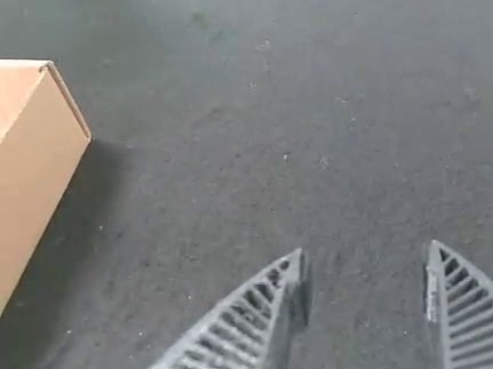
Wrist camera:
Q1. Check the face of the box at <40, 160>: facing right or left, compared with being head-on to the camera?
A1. Right

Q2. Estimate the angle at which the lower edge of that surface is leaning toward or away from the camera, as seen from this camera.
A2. Toward the camera by 2 degrees

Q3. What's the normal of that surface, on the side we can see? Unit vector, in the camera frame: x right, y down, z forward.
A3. (0.97, 0.00, -0.22)

